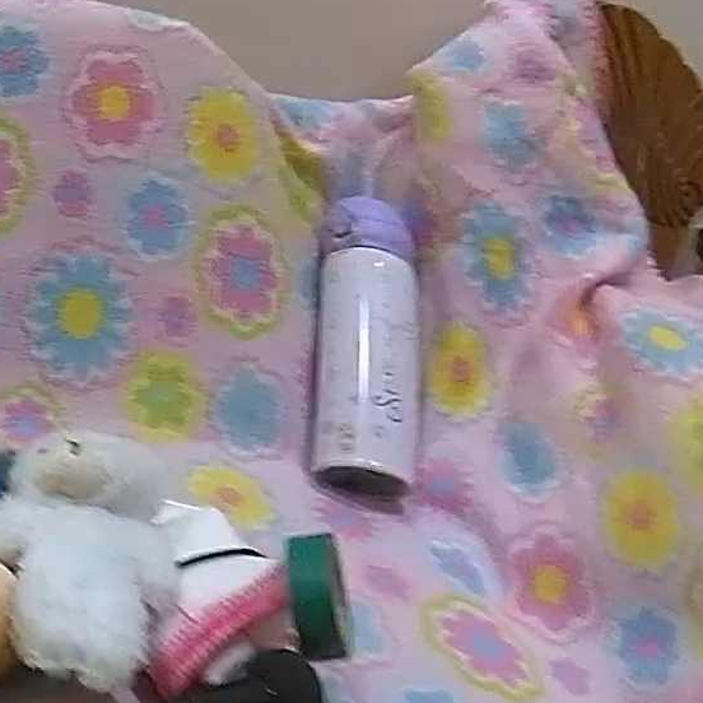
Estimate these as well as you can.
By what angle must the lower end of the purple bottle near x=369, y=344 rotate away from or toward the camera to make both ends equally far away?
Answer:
Turn it away from the camera by 27°
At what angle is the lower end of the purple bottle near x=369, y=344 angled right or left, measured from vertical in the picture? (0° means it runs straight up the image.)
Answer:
Left by 2°
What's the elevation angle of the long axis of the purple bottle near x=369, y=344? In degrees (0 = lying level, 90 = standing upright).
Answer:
41°
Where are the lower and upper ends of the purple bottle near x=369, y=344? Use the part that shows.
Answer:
x=361, y=496 and x=369, y=194
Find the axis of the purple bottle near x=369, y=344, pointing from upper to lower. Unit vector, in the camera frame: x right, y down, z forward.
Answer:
x=-0.09, y=0.90, z=-0.43
